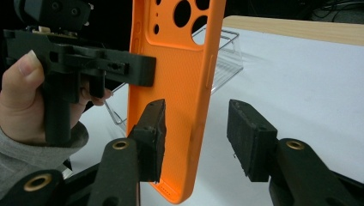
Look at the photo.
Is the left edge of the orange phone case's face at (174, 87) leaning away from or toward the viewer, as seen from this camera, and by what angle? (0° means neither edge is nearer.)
43° away
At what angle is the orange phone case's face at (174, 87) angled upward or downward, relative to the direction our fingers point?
10° up
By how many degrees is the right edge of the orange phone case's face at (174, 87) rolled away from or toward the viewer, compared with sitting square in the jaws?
41° toward
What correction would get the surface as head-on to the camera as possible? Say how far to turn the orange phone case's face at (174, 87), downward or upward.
turn it 2° up
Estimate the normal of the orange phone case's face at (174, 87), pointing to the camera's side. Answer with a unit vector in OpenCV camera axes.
(-0.65, 0.09, -0.75)
